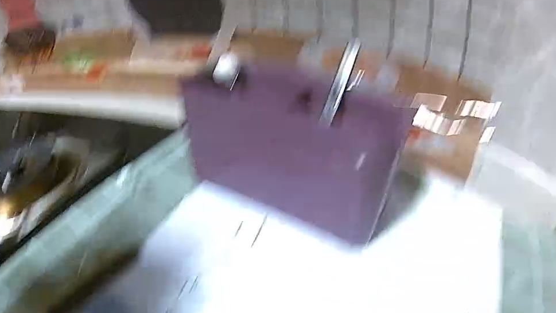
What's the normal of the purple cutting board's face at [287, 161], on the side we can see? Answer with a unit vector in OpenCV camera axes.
(-0.47, 0.43, -0.77)
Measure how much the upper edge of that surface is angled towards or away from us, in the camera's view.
30° towards.
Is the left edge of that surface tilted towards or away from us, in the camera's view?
Away.
